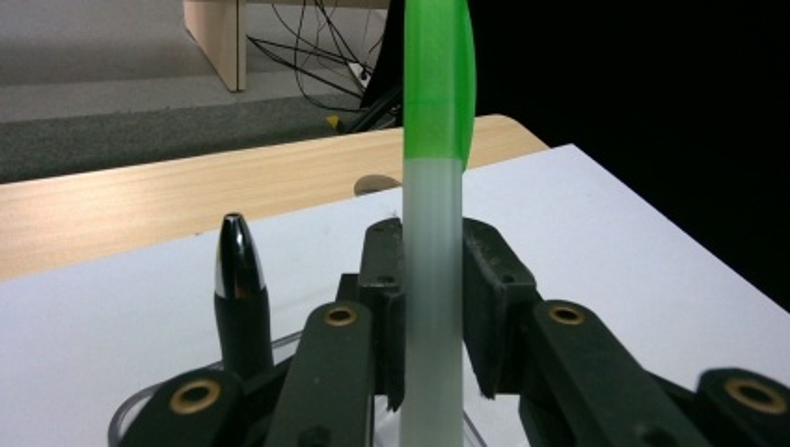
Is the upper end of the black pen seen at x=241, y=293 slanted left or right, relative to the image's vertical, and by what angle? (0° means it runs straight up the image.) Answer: left by 7 deg
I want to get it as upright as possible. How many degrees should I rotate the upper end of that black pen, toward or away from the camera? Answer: turn it toward the camera by 29 deg
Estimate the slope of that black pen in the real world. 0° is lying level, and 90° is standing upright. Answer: 61 deg
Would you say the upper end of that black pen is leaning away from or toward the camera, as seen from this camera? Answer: toward
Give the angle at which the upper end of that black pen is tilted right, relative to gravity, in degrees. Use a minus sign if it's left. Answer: -6
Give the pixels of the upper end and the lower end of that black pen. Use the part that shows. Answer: x=232, y=213 and x=251, y=378
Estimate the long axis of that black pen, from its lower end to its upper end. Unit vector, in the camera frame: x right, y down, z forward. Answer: x=0.02, y=-0.95, z=-0.31
